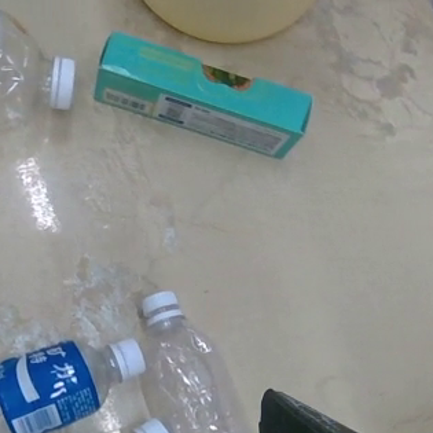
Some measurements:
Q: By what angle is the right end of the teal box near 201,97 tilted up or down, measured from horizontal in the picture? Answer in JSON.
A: {"direction": "down", "degrees": 20}
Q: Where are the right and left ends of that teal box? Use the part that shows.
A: 303,134 and 100,61
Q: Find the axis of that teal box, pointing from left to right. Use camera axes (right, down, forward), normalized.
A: (0.92, 0.33, 0.20)
